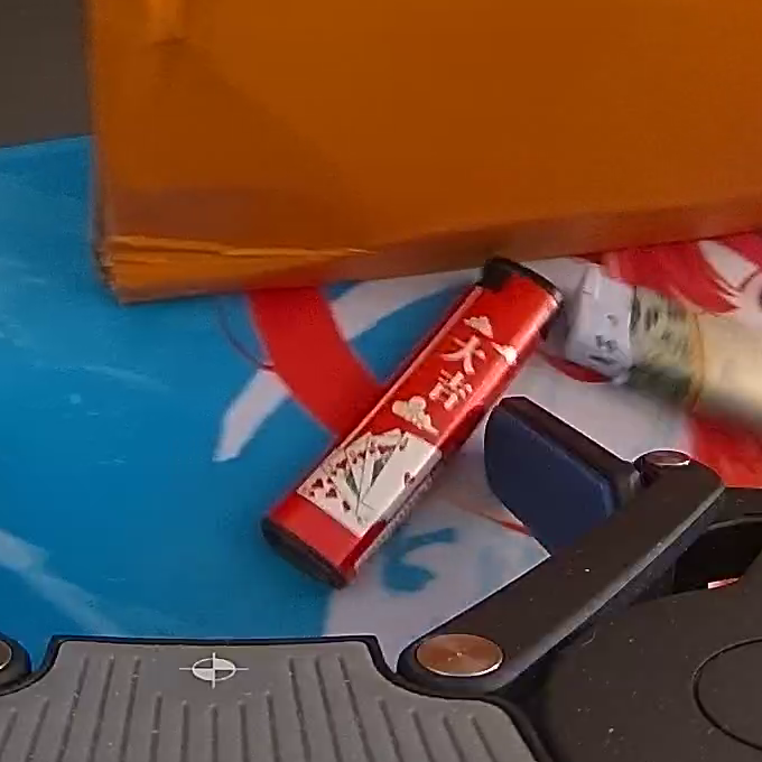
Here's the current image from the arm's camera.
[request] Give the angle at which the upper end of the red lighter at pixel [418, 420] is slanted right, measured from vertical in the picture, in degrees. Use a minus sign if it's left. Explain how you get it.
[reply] Ends: upper [535, 270]; lower [294, 563]
Result: 39
